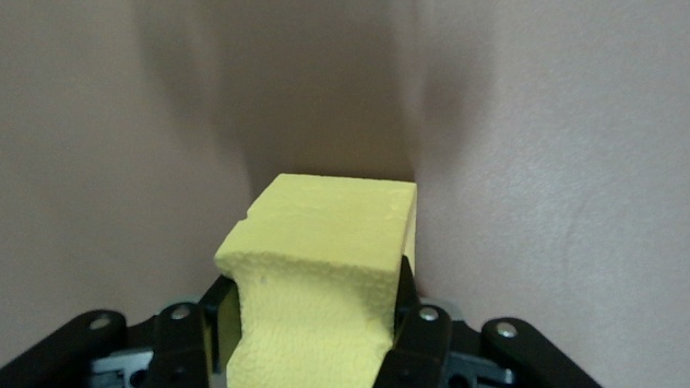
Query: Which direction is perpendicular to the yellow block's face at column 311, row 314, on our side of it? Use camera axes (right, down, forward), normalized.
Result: [-0.24, 0.34, -0.91]
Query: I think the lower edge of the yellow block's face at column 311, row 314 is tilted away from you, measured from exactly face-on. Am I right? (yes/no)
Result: yes
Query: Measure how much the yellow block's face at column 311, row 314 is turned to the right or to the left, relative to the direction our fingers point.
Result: to the left by 13°
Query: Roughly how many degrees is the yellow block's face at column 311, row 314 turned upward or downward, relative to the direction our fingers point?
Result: downward by 7°
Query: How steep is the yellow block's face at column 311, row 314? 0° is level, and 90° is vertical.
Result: 4°
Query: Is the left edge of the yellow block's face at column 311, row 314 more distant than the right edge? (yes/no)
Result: yes
